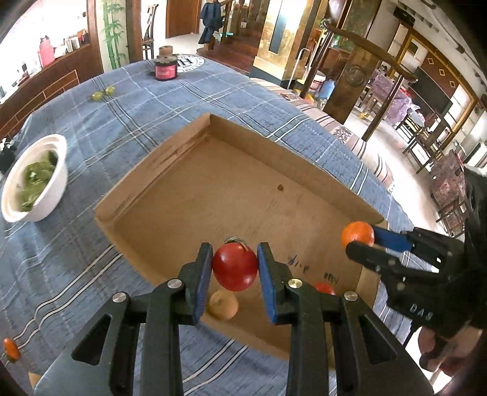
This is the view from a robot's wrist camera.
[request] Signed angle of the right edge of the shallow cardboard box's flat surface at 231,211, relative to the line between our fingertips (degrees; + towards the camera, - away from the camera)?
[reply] -7
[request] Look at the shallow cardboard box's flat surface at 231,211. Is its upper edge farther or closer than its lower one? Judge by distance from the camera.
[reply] Farther.
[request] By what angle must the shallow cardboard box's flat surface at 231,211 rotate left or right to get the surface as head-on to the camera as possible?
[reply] Turn it 8 degrees left.
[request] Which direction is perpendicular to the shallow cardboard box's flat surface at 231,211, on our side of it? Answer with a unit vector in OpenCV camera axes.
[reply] [0.18, -0.52, -0.84]
